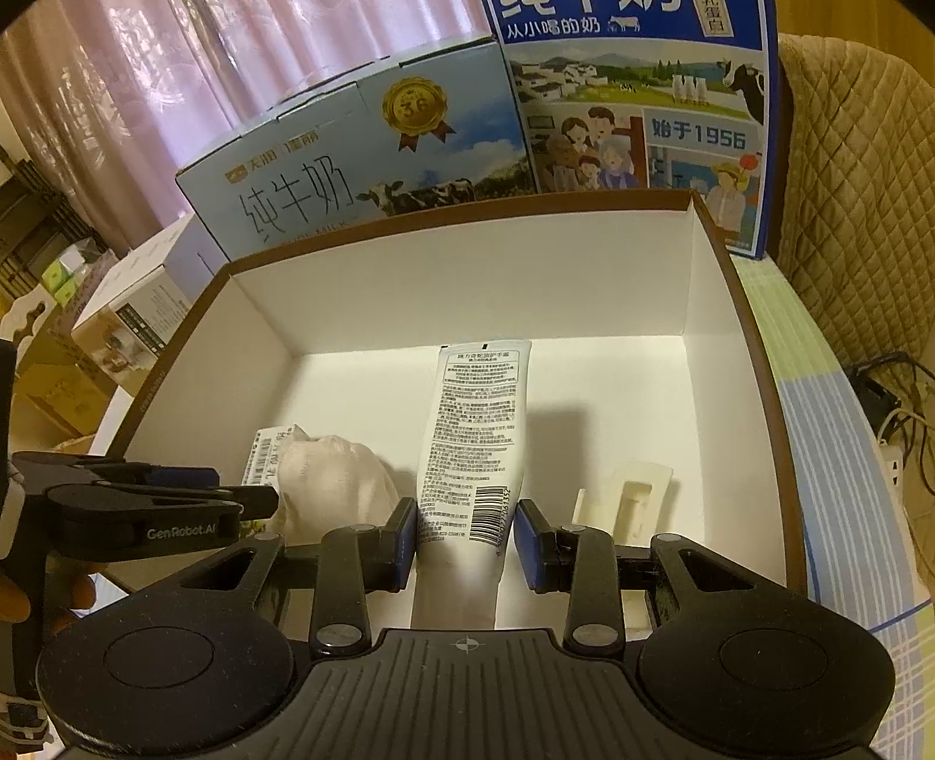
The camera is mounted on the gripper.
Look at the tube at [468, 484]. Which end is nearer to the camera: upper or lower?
lower
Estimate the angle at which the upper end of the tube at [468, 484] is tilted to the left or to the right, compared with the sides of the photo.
5 degrees right
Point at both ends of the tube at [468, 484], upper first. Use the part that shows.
[481, 334] and [453, 633]
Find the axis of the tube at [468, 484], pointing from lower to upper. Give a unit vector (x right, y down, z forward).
[0.09, -0.78, 0.62]
